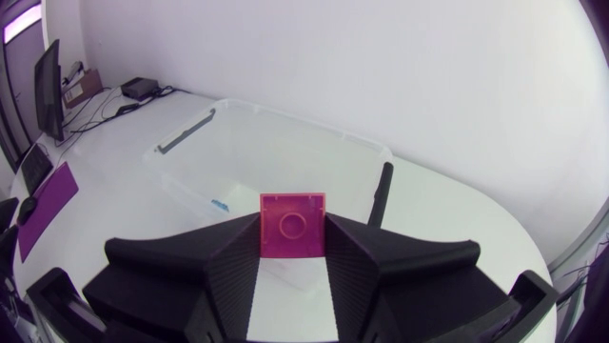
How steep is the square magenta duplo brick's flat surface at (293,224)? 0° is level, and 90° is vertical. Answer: 38 deg
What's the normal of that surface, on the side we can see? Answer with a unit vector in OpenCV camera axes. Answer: x=0.04, y=-0.13, z=-0.99
